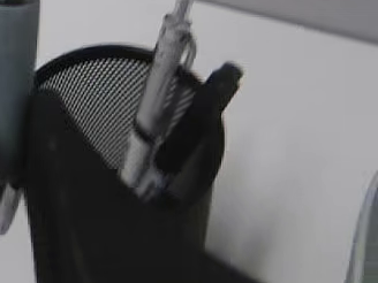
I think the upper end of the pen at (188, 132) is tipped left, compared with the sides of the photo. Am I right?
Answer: No.
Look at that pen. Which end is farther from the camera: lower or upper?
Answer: Lower.
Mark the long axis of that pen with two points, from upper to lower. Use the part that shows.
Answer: (235, 64) and (142, 200)
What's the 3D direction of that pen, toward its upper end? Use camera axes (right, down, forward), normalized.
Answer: [0.46, -0.66, -0.59]
